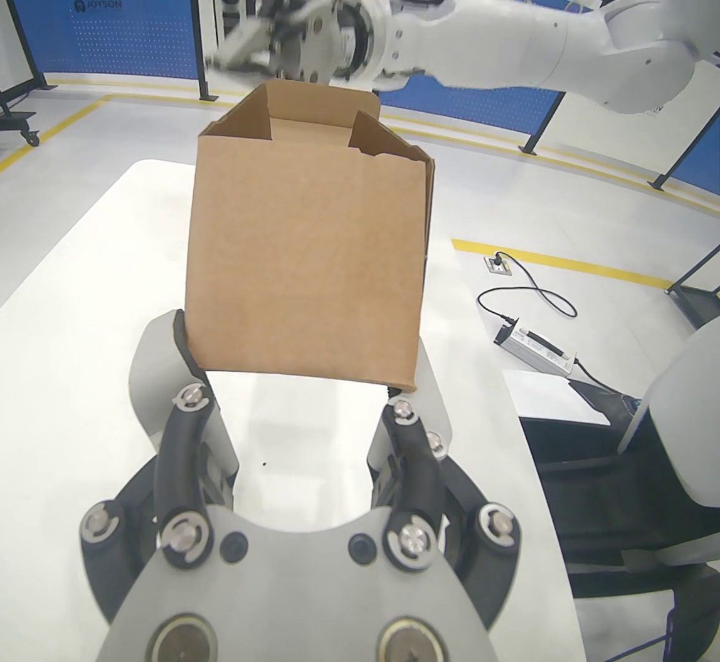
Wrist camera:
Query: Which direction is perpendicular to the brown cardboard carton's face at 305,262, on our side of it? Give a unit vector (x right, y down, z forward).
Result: (0.19, -0.06, -0.98)
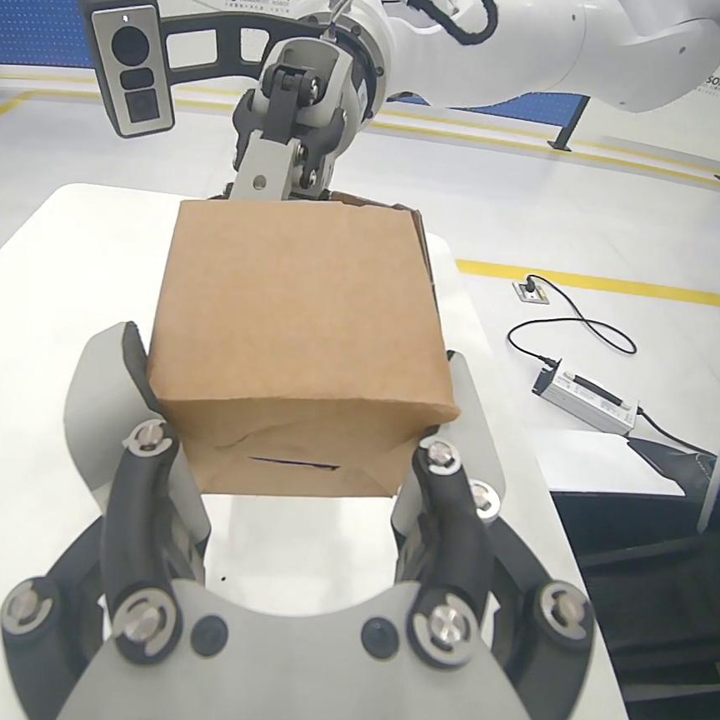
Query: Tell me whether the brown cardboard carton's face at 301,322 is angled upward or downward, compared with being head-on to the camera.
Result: up
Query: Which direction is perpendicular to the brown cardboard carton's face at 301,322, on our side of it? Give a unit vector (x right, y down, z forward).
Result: (0.17, -0.47, -0.87)
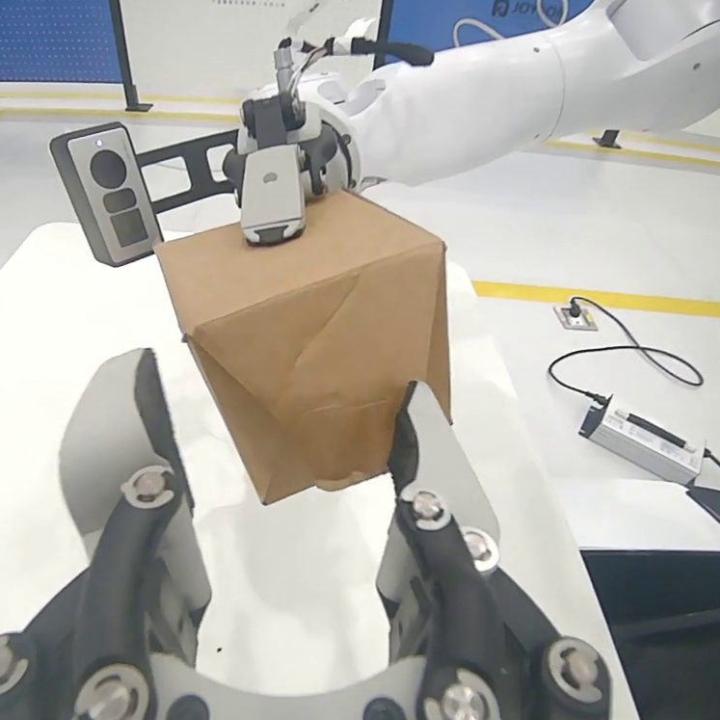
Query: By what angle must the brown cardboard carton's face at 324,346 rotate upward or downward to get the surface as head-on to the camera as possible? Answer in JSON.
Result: {"turn": "up", "degrees": 15}
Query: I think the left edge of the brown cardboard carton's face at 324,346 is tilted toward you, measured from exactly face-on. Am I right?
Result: yes
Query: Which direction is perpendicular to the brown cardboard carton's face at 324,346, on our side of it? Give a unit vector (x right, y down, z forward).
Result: (0.41, 0.27, -0.87)
